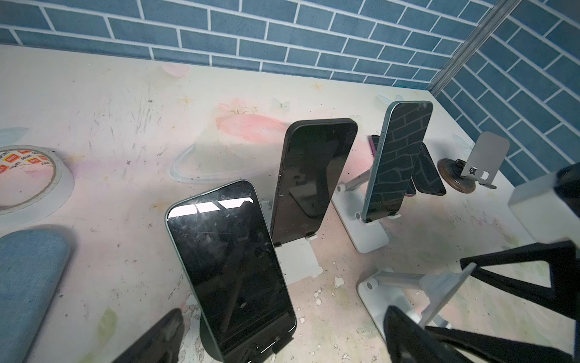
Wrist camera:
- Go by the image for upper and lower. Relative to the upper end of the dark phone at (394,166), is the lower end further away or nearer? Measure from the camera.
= Further away.
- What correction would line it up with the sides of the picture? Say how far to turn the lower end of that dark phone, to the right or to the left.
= Turn it to the right by 17°.
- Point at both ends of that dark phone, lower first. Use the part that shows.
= (376,224) and (414,100)
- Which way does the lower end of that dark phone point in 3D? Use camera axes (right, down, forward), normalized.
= (-0.06, 0.91, 0.42)
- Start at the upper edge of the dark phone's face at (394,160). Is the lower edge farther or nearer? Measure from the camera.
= Farther.
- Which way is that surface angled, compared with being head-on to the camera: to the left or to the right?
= To the right.
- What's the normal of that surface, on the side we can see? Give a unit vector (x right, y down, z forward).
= (0.40, 0.40, -0.82)
